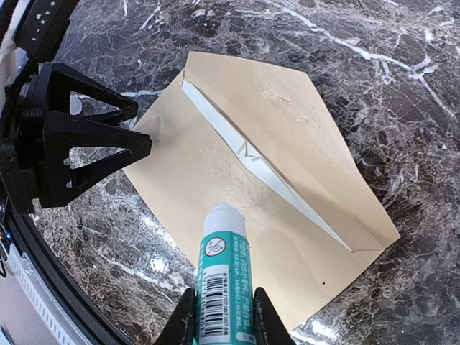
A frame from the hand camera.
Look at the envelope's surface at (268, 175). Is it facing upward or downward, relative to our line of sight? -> Up
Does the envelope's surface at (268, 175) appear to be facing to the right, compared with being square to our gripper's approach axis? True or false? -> False
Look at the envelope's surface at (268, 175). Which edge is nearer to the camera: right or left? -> The right edge
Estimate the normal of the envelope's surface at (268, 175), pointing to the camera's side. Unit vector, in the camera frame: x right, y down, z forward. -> [-0.33, -0.15, -0.93]
